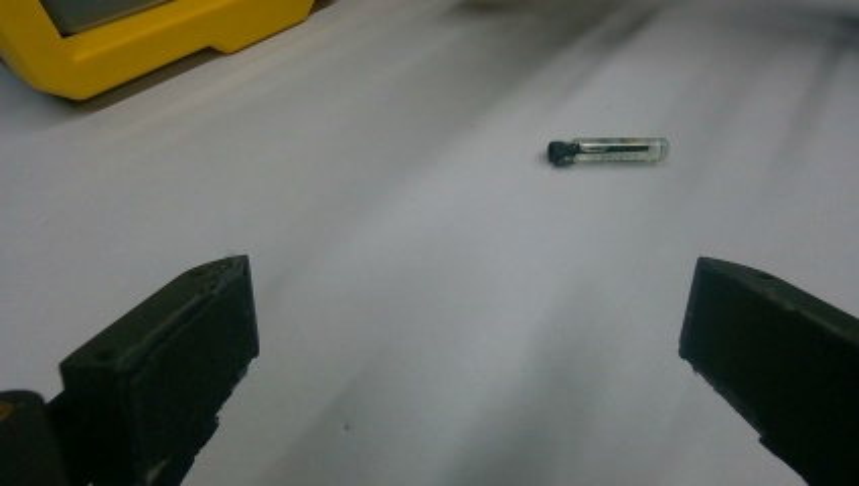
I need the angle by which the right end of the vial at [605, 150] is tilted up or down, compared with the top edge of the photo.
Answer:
Up by 2 degrees
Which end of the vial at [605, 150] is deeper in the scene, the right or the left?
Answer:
Right
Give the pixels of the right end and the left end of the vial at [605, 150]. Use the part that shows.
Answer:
[667, 148] and [547, 152]
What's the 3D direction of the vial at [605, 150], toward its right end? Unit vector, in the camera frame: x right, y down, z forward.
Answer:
[0.99, -0.06, 0.10]
